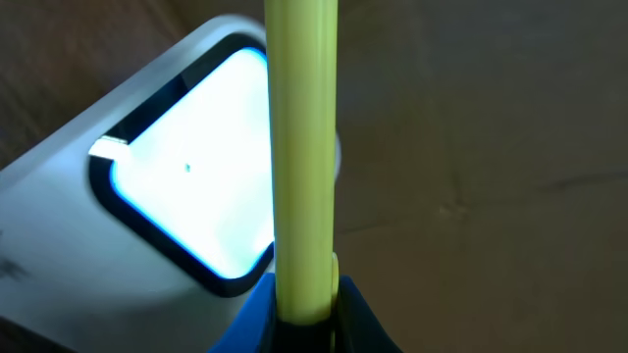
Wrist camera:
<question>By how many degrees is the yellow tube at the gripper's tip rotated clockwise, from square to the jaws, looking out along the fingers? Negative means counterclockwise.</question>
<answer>-1</answer>
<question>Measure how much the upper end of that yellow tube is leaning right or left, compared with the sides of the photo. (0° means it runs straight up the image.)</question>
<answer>1° left</answer>
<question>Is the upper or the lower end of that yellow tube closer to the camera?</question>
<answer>the upper end</answer>
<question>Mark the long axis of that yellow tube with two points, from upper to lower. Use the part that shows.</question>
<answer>column 301, row 0 and column 306, row 324</answer>
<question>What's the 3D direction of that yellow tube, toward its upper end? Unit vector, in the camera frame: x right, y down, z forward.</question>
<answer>[-0.01, -0.96, -0.27]</answer>
